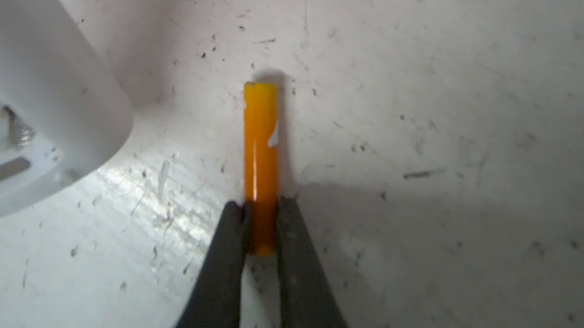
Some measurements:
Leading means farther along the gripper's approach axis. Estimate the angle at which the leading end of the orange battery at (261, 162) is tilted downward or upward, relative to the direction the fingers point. up by 54°
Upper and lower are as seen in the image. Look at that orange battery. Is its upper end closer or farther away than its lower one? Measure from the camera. closer
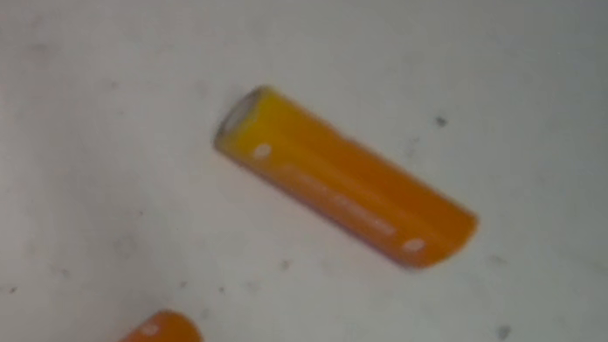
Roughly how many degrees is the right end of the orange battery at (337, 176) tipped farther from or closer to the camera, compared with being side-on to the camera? farther by 24°
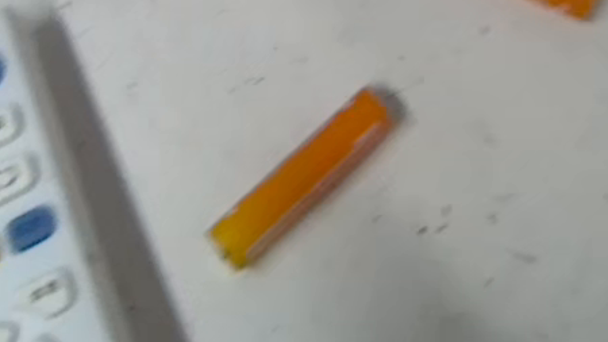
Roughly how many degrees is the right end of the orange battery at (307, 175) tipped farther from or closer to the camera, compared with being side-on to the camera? farther by 3°
